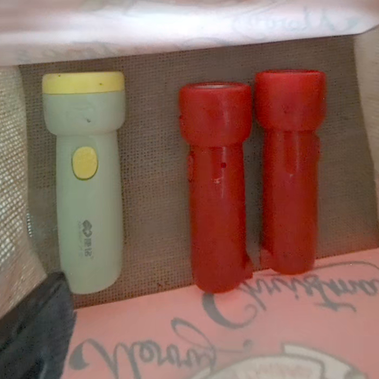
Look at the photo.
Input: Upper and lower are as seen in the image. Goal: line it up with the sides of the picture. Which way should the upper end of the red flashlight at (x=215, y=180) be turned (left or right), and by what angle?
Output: turn it right by 2 degrees
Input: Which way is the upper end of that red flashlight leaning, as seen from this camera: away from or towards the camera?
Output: towards
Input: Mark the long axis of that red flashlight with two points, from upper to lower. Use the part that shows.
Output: (x=212, y=82) and (x=218, y=292)
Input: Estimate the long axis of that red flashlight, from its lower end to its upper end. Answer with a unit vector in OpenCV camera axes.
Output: [-0.06, -0.90, -0.42]
